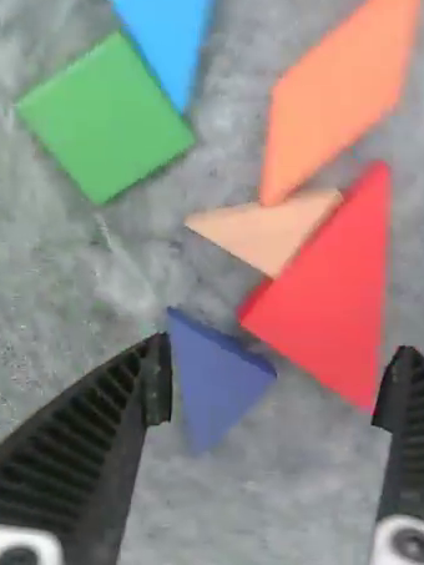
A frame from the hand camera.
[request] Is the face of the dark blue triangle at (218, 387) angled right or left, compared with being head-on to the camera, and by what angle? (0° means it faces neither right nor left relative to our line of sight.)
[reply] right by 9°
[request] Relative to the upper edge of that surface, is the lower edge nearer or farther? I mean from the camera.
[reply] farther
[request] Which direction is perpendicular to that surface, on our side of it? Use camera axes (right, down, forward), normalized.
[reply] (0.11, 0.46, -0.88)
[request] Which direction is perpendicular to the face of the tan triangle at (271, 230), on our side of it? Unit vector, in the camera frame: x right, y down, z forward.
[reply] (0.09, 0.45, -0.89)
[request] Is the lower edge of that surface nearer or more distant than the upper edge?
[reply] more distant
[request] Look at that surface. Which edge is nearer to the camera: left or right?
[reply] the left edge
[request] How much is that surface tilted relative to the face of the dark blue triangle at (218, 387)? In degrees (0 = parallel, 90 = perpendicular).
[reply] 1°
